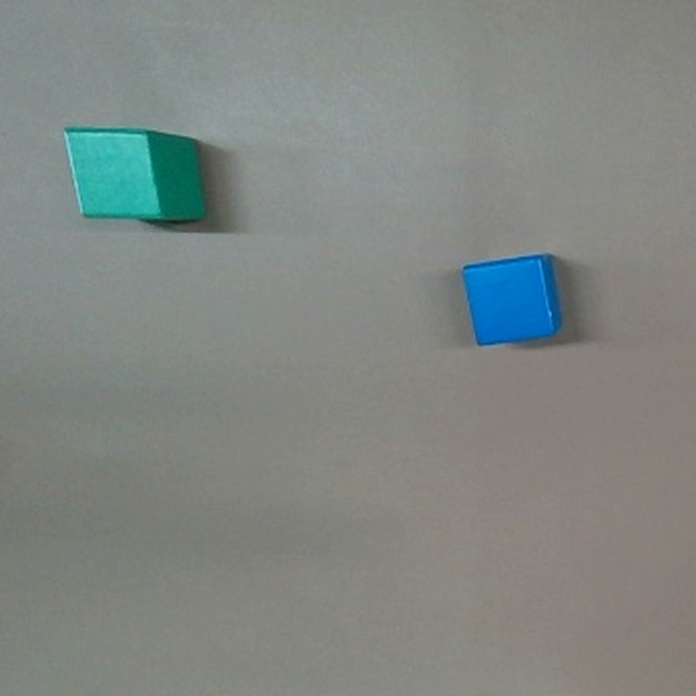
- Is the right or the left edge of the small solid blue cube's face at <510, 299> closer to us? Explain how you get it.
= Normal (right, down, forward): [-0.38, 0.19, -0.91]
Result: right
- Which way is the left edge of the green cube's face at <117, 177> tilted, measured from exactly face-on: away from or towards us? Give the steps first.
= Normal (right, down, forward): [-0.30, 0.16, -0.94]
Result: away
